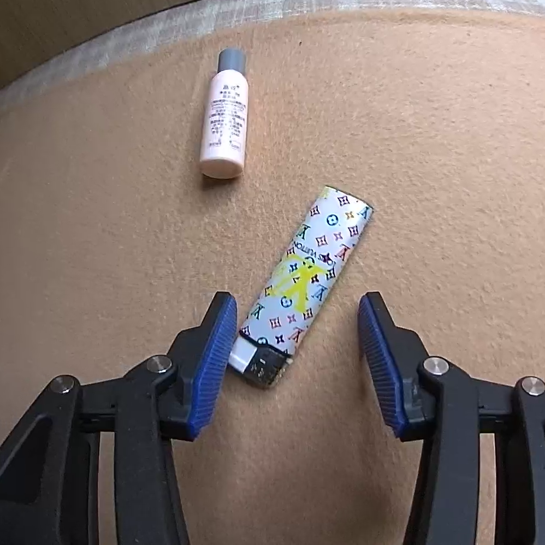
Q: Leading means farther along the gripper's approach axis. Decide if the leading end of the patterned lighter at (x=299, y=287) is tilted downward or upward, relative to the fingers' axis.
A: Upward
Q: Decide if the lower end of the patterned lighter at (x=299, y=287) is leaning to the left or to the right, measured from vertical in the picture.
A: To the left
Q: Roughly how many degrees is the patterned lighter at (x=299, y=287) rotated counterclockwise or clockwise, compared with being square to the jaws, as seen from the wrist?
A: Clockwise by 33°
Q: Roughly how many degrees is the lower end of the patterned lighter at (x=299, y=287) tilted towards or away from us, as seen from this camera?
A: Away from us by 2°
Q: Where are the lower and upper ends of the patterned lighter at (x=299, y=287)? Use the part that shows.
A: (x=244, y=377) and (x=351, y=194)
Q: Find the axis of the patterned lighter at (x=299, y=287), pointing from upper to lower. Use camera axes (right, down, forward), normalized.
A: [-0.51, 0.86, 0.04]
